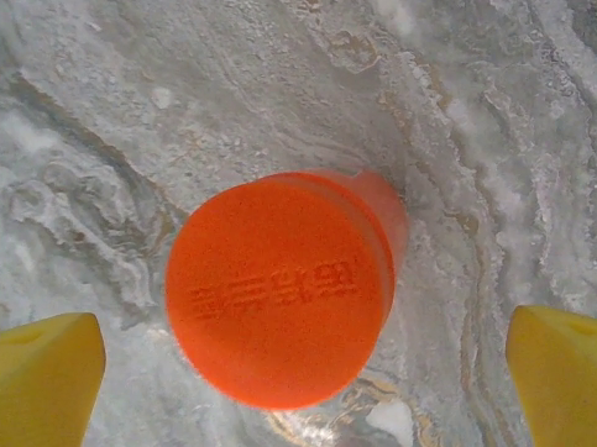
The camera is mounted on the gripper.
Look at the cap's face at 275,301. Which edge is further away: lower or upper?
lower
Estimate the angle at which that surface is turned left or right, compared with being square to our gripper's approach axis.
left by 18°
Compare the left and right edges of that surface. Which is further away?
left
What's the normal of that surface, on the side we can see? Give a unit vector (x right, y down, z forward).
(-0.28, 0.12, -0.95)
